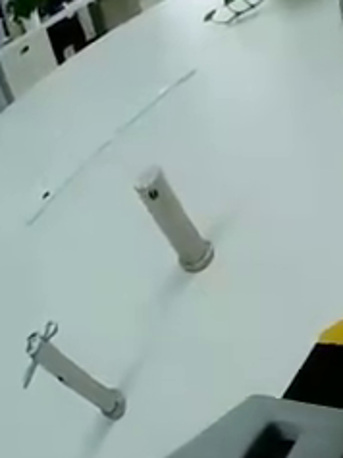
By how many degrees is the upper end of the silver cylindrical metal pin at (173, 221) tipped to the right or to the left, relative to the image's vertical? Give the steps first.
Ends: upper (143, 172); lower (205, 267)
Result: To the left by 33 degrees.
